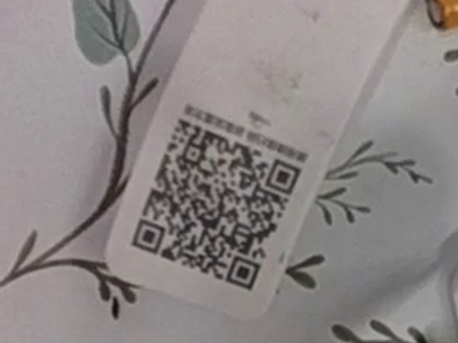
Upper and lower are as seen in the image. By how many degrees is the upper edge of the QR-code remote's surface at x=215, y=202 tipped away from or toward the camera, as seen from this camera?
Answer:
6 deg toward the camera
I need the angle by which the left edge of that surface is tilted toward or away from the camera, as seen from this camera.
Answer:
3 deg away from the camera
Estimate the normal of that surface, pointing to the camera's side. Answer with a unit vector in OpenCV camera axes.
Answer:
(-0.04, 0.06, -1.00)
